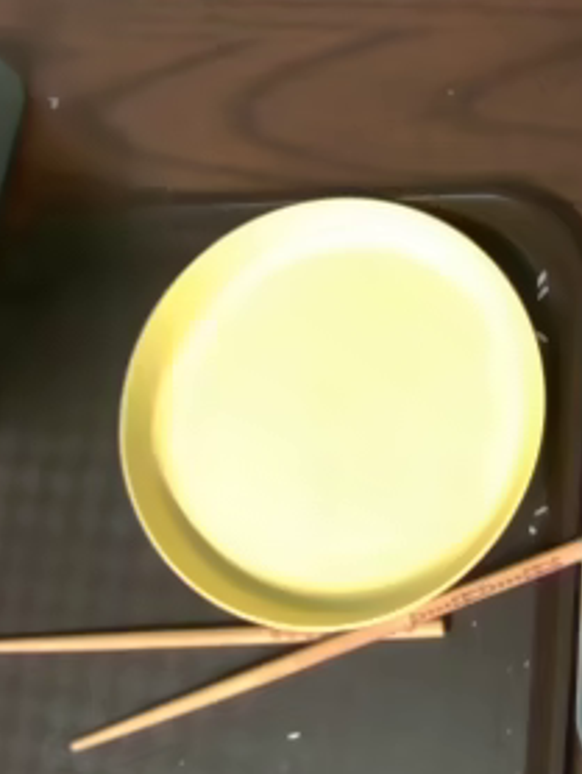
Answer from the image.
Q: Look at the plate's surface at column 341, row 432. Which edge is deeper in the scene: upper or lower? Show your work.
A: Normal (right, down, forward): (-0.34, -0.25, -0.90)
Result: The upper edge
